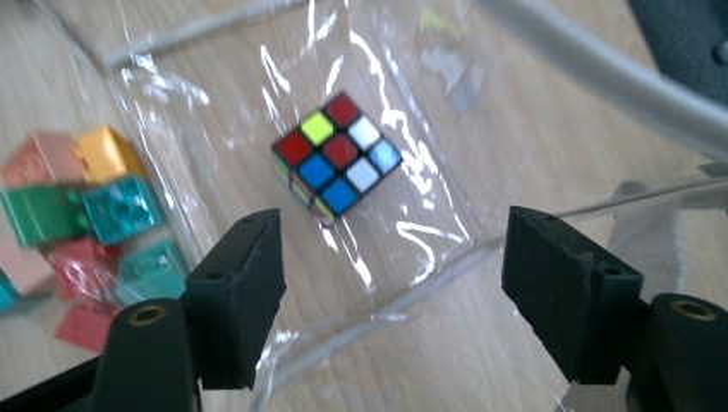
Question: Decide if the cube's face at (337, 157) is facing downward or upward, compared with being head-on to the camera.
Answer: Up.

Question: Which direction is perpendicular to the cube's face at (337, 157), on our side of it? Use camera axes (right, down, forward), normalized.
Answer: (0.18, -0.17, -0.97)

